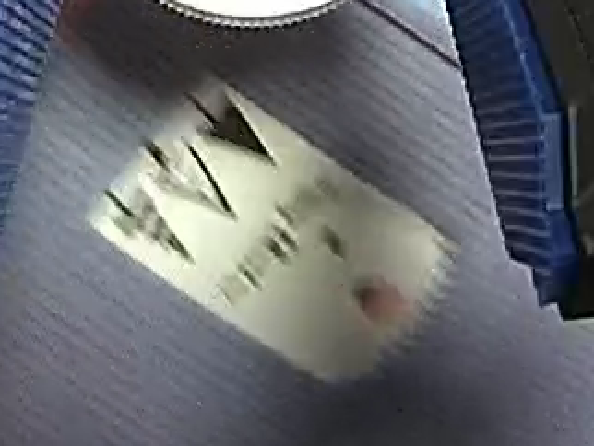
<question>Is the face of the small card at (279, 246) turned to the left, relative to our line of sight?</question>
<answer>No.</answer>
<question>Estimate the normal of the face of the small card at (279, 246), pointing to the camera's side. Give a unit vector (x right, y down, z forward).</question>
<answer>[0.23, 0.01, -0.97]</answer>
